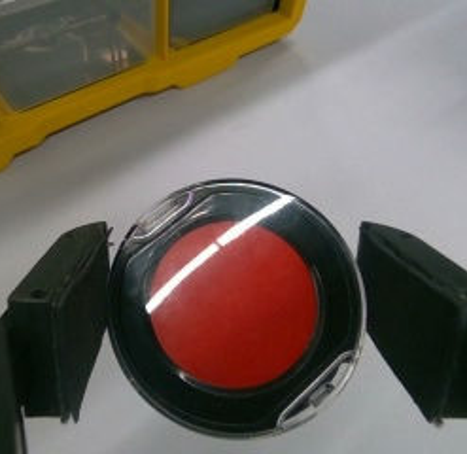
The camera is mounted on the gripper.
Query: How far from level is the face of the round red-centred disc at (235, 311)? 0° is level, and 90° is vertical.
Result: 14°
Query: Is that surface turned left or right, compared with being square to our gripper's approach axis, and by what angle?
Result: 0°
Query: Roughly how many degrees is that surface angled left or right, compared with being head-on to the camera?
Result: right by 6°
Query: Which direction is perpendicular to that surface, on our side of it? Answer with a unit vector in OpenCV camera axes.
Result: x=0.10, y=-0.33, z=-0.94
